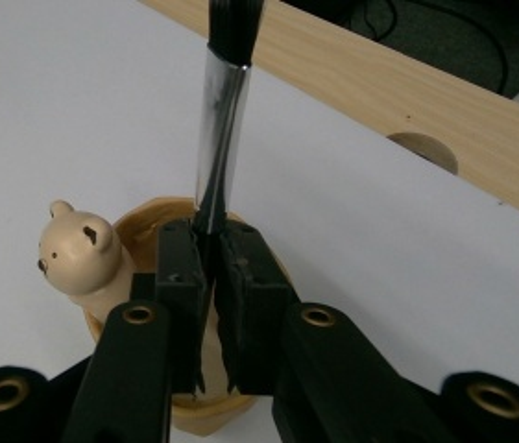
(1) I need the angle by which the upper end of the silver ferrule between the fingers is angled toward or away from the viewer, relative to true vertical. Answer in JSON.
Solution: {"direction": "away", "degrees": 22}
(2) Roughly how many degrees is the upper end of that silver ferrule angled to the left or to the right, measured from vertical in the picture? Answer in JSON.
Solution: {"direction": "right", "degrees": 7}
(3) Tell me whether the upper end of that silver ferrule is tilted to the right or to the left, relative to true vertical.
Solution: right
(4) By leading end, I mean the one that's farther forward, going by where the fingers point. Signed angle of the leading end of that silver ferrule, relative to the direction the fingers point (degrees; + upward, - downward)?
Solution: -69
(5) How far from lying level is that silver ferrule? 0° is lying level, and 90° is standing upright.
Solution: 66°
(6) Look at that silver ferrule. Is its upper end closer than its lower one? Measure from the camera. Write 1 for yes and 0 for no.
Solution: 1
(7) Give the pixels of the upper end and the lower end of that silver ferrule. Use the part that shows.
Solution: (231, 52) and (208, 233)
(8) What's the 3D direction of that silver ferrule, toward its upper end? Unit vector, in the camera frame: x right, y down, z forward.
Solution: x=0.17, y=-0.78, z=-0.60
